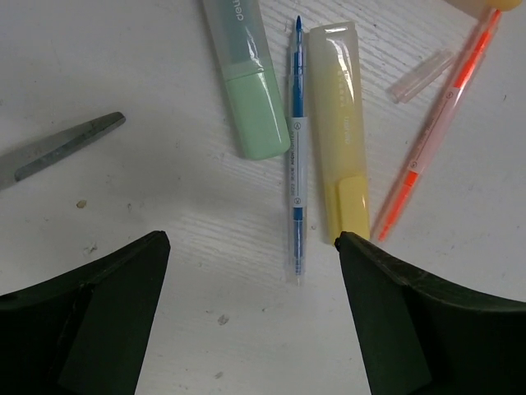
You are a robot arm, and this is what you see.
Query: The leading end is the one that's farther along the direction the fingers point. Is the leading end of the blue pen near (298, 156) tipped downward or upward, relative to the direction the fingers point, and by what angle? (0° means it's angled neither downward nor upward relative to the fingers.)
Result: upward by 59°
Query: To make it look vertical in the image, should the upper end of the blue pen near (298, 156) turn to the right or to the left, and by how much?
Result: 0°
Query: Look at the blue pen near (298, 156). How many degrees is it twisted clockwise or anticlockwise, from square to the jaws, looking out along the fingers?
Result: anticlockwise by 1°
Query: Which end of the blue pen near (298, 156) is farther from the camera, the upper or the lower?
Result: the lower end
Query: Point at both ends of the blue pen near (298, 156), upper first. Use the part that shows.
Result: (298, 16) and (297, 283)
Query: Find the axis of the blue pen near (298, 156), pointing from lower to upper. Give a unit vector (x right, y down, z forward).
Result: x=-0.03, y=-0.94, z=-0.33
